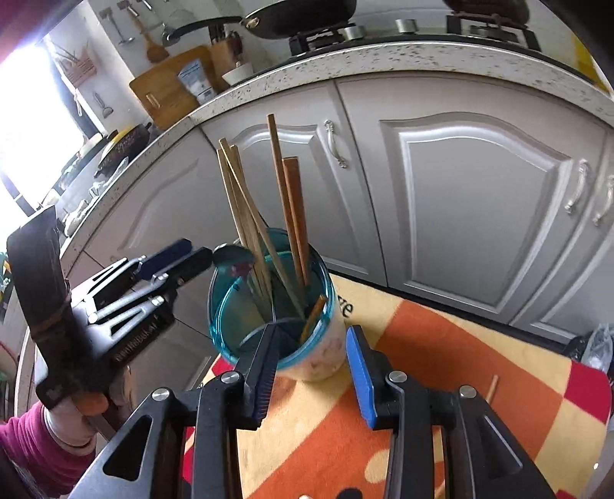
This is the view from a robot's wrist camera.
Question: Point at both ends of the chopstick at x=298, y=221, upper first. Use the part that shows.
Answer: x=290, y=157 and x=308, y=285

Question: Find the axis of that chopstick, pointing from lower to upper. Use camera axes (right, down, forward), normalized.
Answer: x=-0.11, y=-0.82, z=-0.56

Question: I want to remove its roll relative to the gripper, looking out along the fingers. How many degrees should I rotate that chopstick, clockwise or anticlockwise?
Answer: Turn it 7° clockwise

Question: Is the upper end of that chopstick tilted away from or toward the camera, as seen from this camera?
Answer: Toward

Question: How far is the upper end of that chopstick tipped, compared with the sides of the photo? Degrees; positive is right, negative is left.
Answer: -8

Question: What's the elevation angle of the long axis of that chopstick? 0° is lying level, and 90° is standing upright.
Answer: 69°

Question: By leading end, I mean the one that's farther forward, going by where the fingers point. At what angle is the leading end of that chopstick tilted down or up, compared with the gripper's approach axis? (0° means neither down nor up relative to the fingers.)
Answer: 65° down

